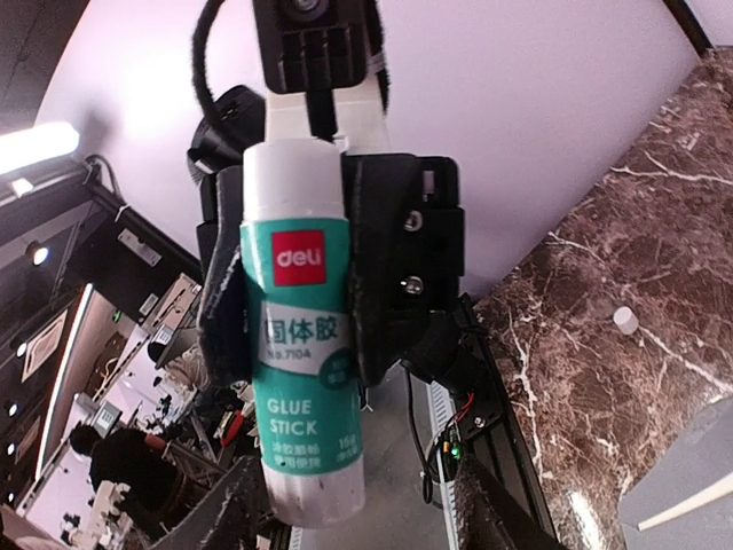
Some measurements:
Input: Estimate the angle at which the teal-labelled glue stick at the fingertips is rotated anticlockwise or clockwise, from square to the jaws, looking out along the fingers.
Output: Anticlockwise by 3°.
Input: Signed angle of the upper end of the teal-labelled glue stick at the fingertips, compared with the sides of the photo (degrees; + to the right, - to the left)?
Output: -4
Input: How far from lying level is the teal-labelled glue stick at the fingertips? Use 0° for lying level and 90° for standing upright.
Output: 39°.
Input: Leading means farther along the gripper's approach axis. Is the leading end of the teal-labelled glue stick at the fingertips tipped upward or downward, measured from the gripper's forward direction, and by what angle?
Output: Up by 65°.
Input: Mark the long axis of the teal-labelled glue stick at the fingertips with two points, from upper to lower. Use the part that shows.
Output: 292,139 and 317,527
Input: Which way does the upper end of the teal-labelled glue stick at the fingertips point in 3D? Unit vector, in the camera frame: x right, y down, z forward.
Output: x=-0.05, y=-1.00, z=0.00
